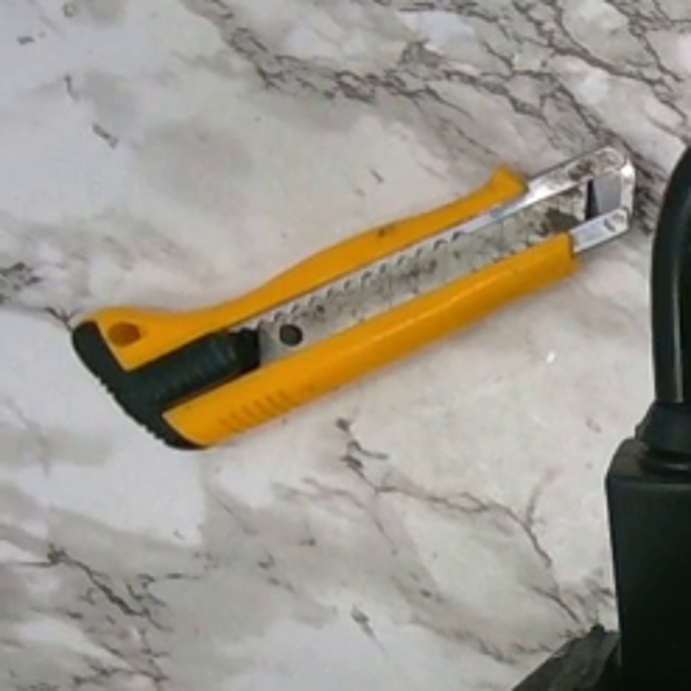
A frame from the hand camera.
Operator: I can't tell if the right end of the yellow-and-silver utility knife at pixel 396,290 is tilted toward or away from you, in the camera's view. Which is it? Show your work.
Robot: Ends: right 637,178; left 122,419
Axis, left to right (right, down, forward): (0.79, -0.43, -0.44)
Result: Toward me.
